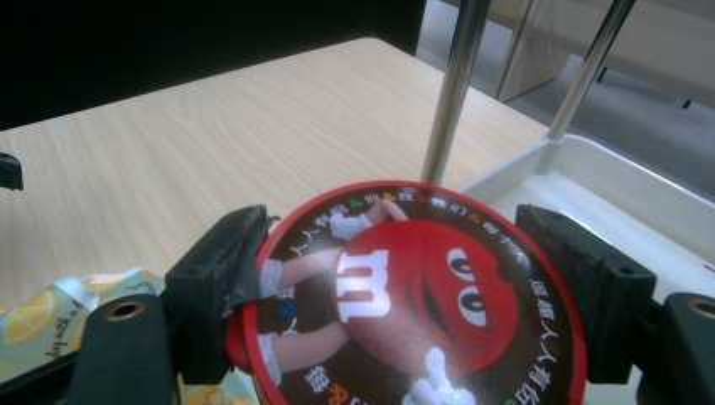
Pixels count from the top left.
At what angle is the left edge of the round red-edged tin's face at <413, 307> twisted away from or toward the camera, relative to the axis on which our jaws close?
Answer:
Toward the camera by 4°.
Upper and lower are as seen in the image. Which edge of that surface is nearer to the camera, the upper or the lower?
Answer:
The lower edge.
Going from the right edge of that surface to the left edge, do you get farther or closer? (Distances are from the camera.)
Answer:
Closer.
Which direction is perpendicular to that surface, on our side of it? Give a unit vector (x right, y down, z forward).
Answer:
x=0.08, y=-0.65, z=-0.76
